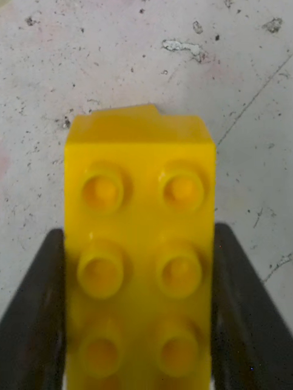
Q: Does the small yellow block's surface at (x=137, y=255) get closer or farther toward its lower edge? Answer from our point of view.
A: farther
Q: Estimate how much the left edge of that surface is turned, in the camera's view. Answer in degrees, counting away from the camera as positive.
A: -4
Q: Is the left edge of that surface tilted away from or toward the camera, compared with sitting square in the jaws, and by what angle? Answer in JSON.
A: {"direction": "toward", "degrees": 3}
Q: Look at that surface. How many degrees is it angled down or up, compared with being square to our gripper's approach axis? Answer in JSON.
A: {"direction": "up", "degrees": 26}
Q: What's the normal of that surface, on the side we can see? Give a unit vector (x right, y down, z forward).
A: (0.09, 0.38, -0.92)
